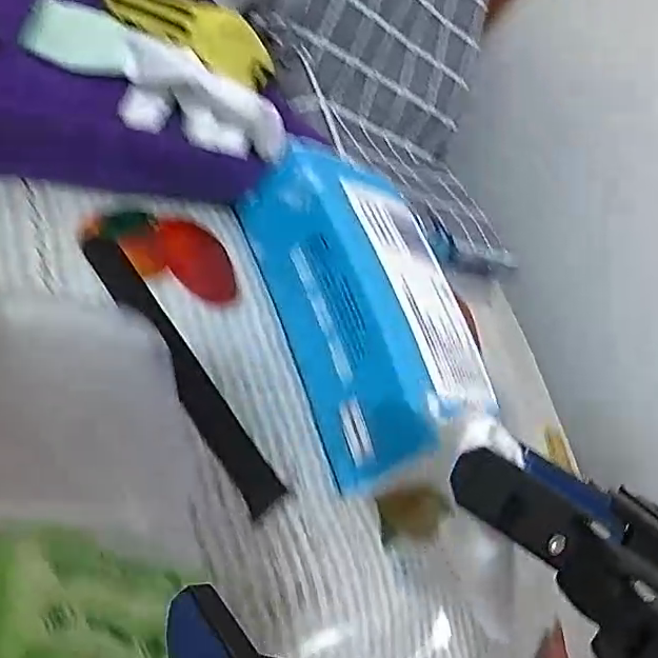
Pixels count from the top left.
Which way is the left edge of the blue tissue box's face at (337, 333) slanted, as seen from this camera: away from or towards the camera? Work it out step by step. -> Normal (right, down, forward): x=-0.69, y=-0.05, z=-0.73
Result: Away from the camera
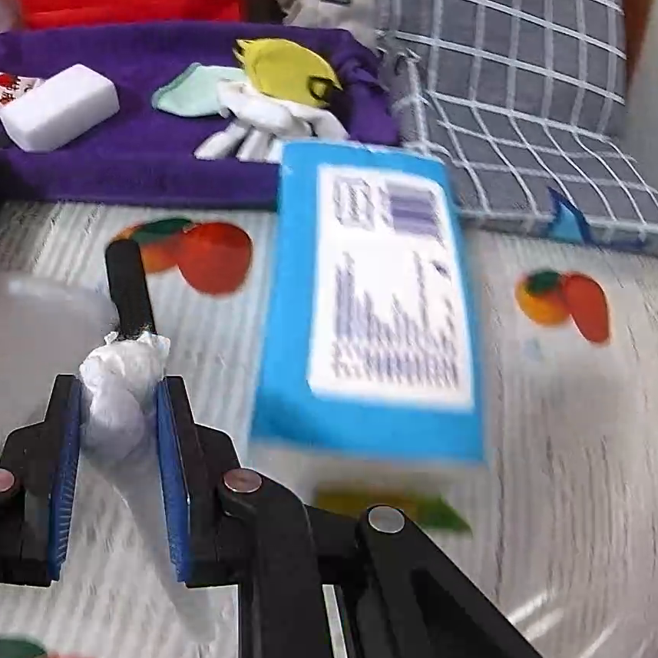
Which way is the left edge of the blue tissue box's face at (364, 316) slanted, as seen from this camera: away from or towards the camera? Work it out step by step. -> Normal (right, down, forward): x=0.17, y=-0.49, z=-0.85
Result: Towards the camera
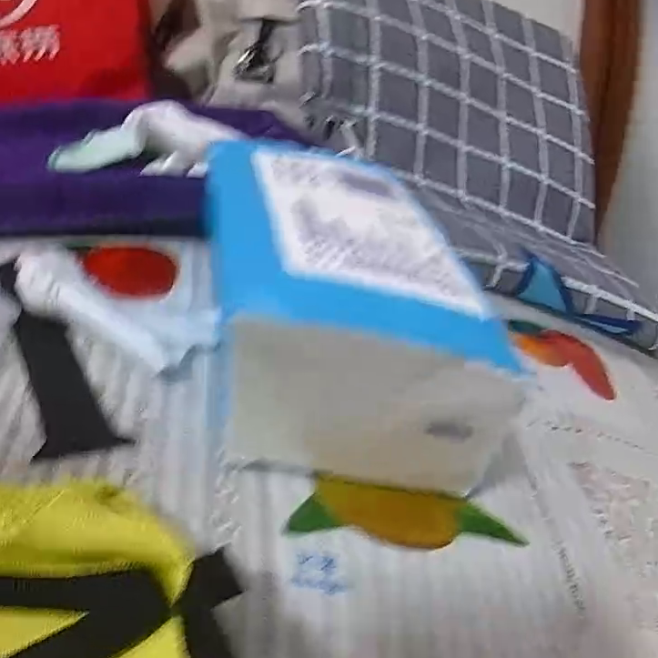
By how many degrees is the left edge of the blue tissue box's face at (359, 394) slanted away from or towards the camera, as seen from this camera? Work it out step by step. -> Normal (right, down, forward): x=0.14, y=0.57, z=-0.81
Result: 12 degrees towards the camera
